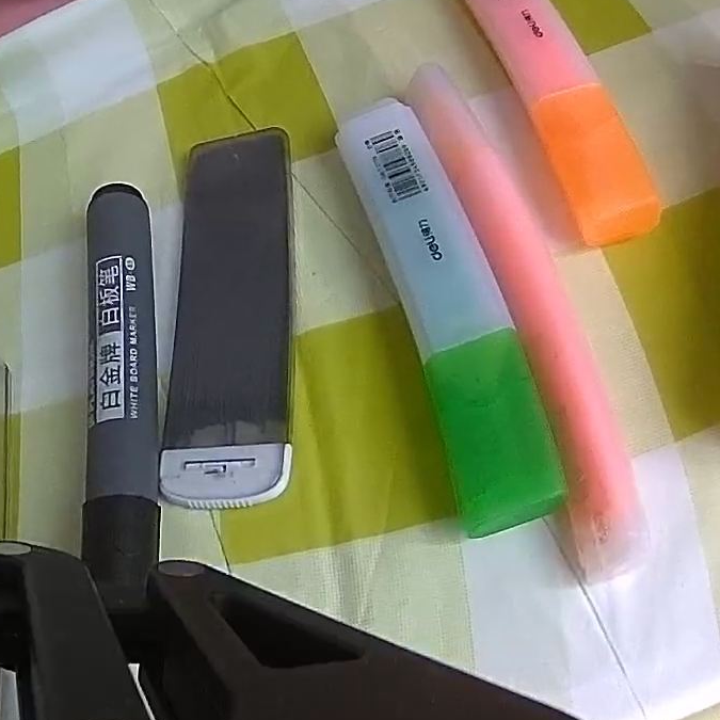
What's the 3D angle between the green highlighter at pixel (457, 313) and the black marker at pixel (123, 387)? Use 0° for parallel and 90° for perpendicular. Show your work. Ends: lower (522, 525); upper (365, 111)
Axis, upper to lower (right, down, forward): x=0.27, y=0.84, z=-0.47
Other ends: upper (117, 183); lower (118, 590)
Other axis, lower to upper: x=-0.16, y=-0.87, z=0.47
Result: 6 deg
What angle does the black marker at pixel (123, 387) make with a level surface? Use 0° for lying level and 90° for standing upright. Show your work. Ends: lower (118, 590); upper (117, 183)
Axis, upper to lower (right, down, forward): x=0.16, y=0.87, z=-0.47
Up: x=-0.13, y=-0.45, z=-0.88
Result: 0 deg
